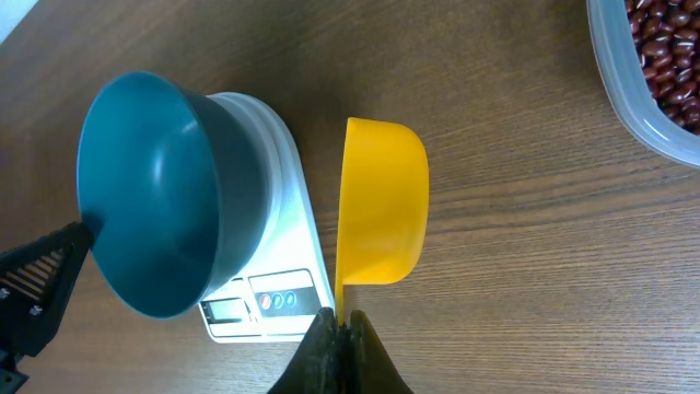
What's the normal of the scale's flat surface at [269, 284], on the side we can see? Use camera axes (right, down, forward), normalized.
[-0.45, 0.17, -0.87]
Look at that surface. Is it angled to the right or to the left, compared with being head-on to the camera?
to the left
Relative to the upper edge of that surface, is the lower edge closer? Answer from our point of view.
no
